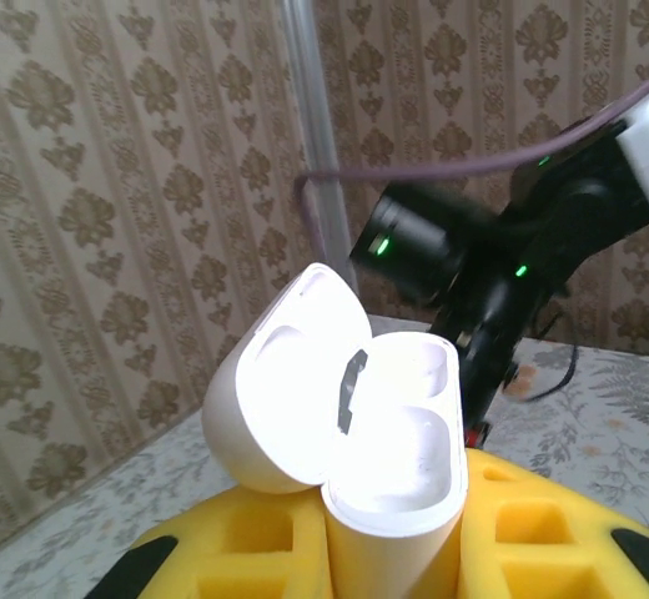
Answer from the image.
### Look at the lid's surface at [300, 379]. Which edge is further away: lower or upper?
The upper edge

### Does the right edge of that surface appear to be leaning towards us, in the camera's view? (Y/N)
N

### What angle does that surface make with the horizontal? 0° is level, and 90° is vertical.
59°

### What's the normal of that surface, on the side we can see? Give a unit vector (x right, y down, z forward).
[0.74, -0.53, -0.41]

